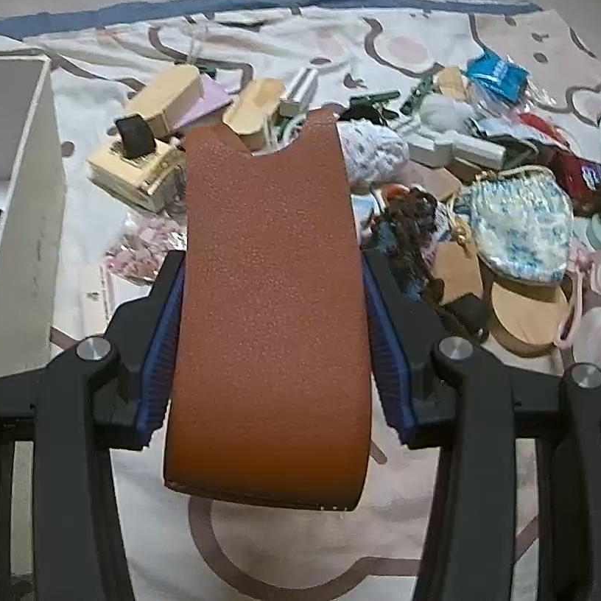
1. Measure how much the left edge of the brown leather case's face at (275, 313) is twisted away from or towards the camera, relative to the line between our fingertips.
0 deg
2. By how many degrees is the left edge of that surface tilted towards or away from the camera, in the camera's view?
towards the camera by 2 deg
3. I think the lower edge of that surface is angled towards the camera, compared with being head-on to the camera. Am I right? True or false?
true
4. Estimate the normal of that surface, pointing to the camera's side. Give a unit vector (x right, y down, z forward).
[0.07, -0.34, -0.94]
